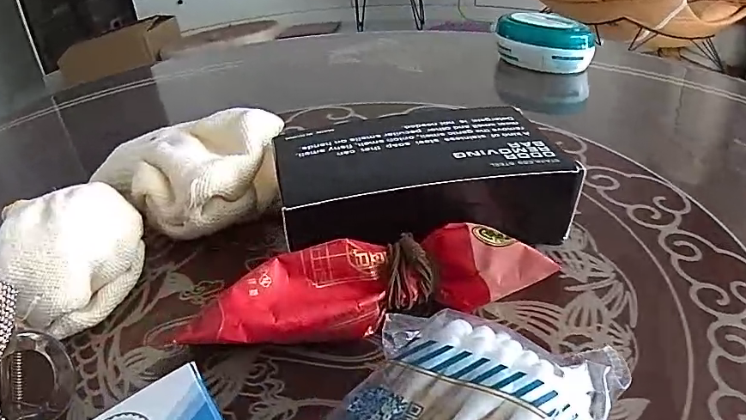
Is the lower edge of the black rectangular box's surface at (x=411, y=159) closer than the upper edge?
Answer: yes
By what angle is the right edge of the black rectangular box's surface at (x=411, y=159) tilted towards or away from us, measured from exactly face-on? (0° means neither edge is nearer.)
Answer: 3 degrees towards
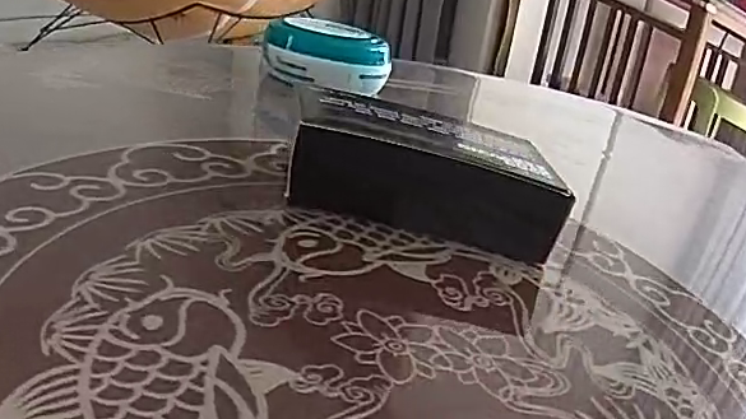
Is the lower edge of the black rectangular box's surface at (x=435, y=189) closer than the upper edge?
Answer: no
